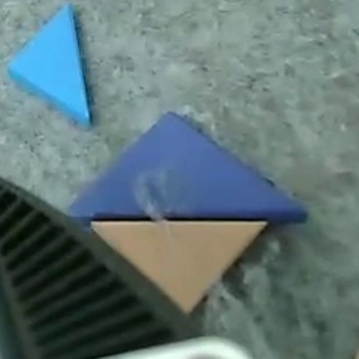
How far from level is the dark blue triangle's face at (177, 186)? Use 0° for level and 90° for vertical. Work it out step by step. Normal (right, down, forward): x=0.00, y=-0.37, z=-0.93
Up: x=0.04, y=-0.39, z=-0.92
Result: 3°
